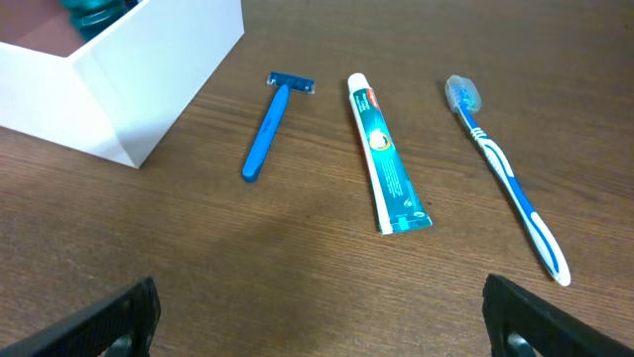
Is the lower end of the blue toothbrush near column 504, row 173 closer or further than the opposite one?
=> Closer.
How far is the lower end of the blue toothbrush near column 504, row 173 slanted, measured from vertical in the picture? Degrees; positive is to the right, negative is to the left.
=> 31
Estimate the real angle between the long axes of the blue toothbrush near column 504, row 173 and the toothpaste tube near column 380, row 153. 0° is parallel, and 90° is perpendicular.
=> 5 degrees.
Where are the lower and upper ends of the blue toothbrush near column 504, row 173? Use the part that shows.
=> column 569, row 284 and column 447, row 78
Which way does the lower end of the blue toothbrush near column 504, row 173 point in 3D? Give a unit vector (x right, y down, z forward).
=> (0.17, 0.83, -0.54)
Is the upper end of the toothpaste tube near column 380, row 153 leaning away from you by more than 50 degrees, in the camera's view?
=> No.
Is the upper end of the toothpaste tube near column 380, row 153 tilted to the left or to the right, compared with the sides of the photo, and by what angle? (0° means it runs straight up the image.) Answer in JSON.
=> {"direction": "left", "degrees": 18}
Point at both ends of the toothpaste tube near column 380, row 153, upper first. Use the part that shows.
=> column 354, row 73 and column 405, row 232
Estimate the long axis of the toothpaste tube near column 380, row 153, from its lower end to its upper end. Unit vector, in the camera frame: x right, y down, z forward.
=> (-0.17, -0.87, 0.46)
